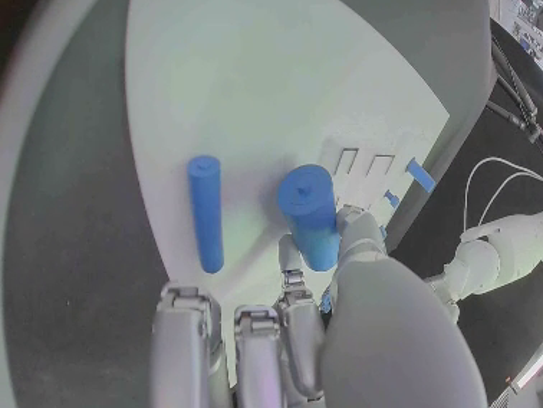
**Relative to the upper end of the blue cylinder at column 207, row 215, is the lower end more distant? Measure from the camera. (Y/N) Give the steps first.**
Ends: lower column 215, row 272; upper column 203, row 155
Axis, upper to lower (right, down, forward): [-0.10, 0.83, 0.55]
Result: Y

